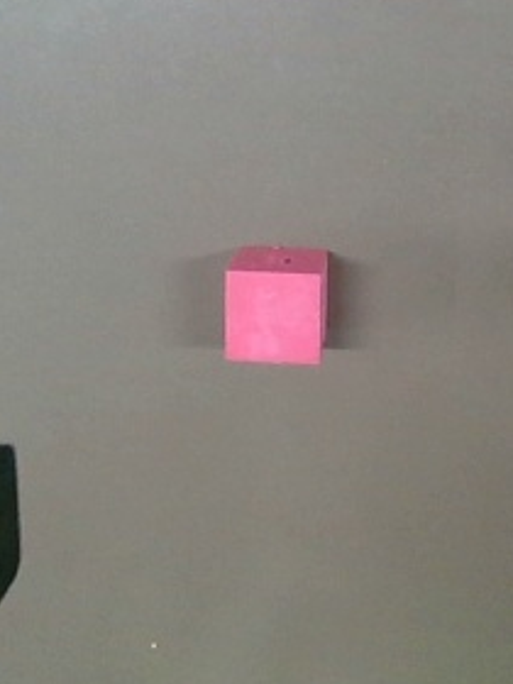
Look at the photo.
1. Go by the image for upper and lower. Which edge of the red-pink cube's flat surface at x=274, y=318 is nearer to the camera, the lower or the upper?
upper
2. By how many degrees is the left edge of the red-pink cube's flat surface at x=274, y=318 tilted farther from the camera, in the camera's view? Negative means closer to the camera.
7
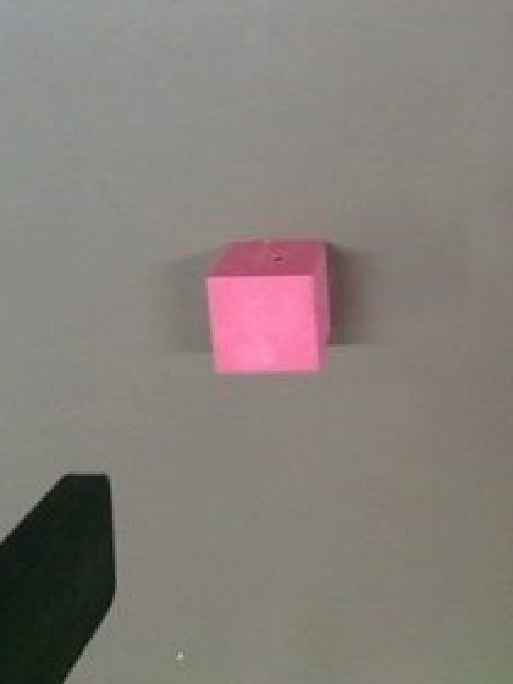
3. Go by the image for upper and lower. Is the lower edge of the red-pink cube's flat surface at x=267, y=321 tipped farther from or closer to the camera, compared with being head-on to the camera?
farther
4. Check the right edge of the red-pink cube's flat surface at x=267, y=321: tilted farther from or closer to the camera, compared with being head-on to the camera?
closer
